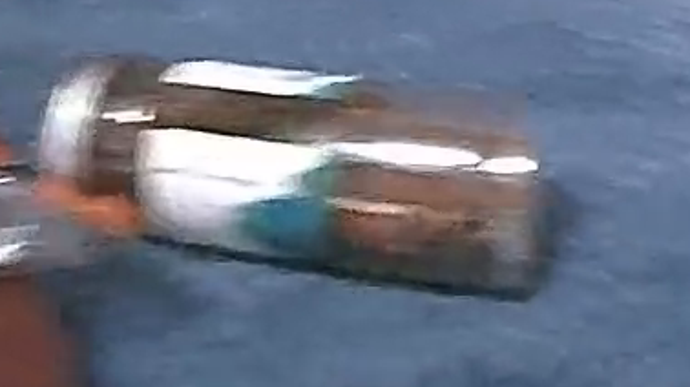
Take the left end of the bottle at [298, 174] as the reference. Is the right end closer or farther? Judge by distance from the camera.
Closer.
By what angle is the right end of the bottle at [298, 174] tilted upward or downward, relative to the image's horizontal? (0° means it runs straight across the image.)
13 degrees down.
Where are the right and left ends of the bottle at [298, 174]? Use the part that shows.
[555, 230] and [41, 116]
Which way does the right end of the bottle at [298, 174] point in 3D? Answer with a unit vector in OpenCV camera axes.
[0.96, 0.21, -0.19]
